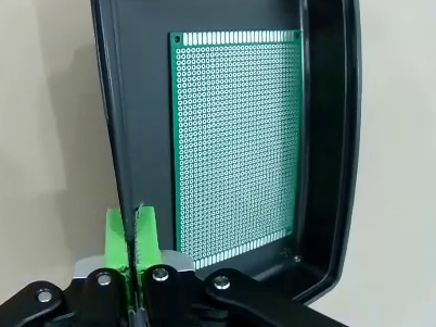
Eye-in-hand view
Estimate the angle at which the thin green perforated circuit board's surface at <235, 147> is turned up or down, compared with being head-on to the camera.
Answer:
down by 16°
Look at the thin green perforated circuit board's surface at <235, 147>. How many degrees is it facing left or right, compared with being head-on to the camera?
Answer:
right by 35°
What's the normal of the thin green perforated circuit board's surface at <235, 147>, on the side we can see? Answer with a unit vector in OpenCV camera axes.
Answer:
[0.51, 0.27, -0.81]
